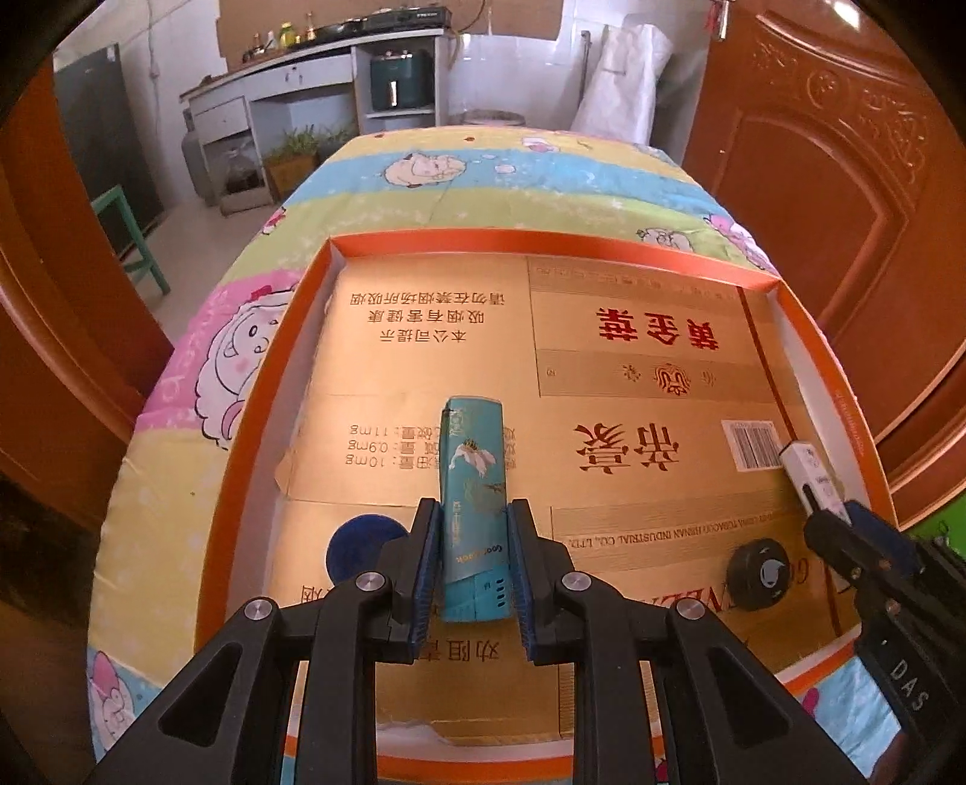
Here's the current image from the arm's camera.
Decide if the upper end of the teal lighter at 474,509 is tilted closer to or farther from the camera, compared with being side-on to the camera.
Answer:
Farther.
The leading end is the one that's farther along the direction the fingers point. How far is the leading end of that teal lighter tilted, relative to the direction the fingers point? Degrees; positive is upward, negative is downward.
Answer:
45
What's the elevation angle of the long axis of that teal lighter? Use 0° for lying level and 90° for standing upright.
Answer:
4°.
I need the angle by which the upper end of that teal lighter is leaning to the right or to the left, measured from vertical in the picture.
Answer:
2° left.
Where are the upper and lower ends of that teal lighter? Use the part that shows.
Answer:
470,396 and 478,622
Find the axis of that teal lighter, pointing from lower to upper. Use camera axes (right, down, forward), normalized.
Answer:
[-0.04, -0.84, 0.54]
